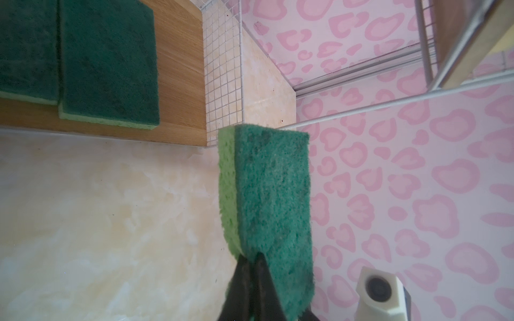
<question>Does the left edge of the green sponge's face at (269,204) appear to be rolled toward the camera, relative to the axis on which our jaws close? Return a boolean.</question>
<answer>True</answer>
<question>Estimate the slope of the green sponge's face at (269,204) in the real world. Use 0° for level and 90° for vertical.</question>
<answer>12 deg</answer>
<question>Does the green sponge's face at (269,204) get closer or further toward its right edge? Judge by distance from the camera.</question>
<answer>Further</answer>
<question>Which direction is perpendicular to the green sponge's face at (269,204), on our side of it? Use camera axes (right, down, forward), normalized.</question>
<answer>x=0.70, y=0.00, z=-0.71</answer>
